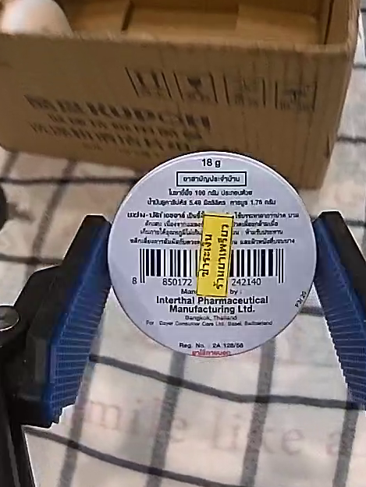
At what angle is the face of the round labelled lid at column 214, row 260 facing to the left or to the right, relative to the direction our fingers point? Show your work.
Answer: Normal (right, down, forward): [-0.06, 0.07, -1.00]
Fingers: [0.05, -0.53, 0.85]
Result: 0 deg
